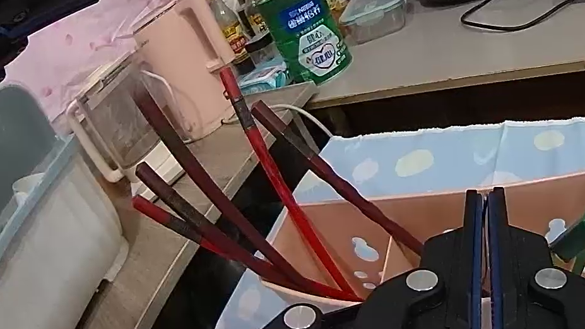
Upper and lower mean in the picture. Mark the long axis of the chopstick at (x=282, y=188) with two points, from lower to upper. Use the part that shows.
(x=355, y=301) and (x=223, y=67)
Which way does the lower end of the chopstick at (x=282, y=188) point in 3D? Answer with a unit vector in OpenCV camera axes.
x=0.48, y=0.87, z=0.09
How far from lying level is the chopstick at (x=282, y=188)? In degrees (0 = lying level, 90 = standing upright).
66°
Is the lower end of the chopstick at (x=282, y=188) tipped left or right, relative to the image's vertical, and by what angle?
Right by 29°
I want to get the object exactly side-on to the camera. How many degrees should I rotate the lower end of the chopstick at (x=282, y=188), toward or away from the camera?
Turn it toward the camera by 8°
